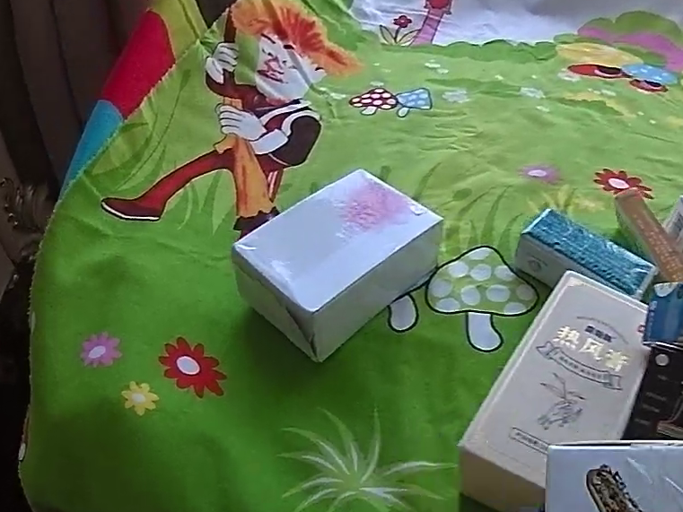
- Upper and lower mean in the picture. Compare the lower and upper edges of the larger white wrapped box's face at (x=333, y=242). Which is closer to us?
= Lower
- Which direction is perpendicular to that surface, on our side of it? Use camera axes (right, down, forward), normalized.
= [-0.04, -0.73, -0.68]
